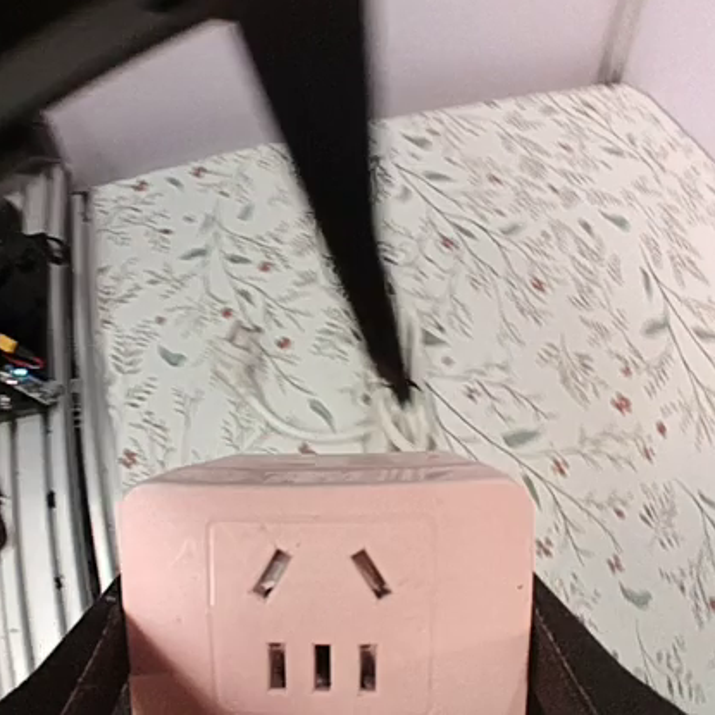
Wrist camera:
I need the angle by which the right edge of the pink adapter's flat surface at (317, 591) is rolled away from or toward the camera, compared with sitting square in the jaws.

toward the camera by 5 deg

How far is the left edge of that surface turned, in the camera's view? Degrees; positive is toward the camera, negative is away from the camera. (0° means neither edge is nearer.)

-5

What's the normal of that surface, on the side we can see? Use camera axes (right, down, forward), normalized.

(-0.02, -0.14, -0.99)

